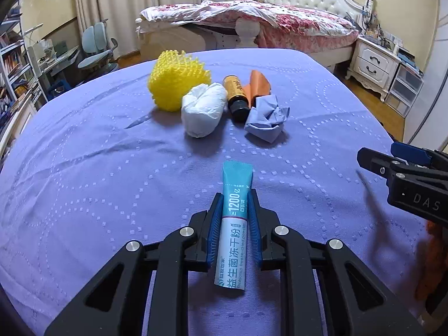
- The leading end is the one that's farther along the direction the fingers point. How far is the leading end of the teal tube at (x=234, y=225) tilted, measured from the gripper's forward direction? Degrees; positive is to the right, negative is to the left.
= 5
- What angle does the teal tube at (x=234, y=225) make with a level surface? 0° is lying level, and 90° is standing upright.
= 3 deg.
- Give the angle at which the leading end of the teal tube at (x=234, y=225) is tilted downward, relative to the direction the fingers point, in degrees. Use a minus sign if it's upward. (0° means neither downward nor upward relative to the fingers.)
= -32
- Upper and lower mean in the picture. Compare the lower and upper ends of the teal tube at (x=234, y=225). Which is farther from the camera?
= Upper.
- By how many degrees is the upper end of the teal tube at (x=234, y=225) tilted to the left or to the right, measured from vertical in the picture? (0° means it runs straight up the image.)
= Right by 4 deg.
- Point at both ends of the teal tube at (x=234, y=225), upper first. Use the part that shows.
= (x=238, y=161) and (x=229, y=289)
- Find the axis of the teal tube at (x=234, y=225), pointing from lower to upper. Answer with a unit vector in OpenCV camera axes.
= x=0.10, y=-0.79, z=0.61
